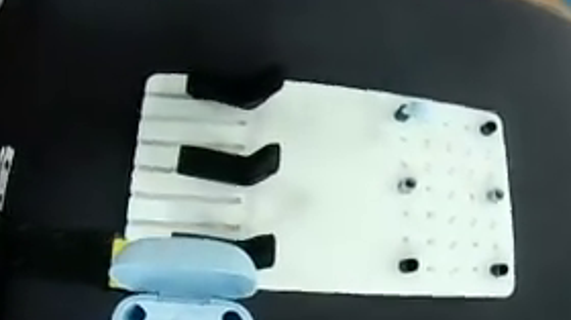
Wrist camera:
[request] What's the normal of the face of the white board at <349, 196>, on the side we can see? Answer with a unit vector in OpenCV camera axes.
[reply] (0.12, -0.34, -0.93)
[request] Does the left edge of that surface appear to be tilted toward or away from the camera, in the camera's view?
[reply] toward
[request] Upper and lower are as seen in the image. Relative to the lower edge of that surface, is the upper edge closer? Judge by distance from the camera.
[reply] no
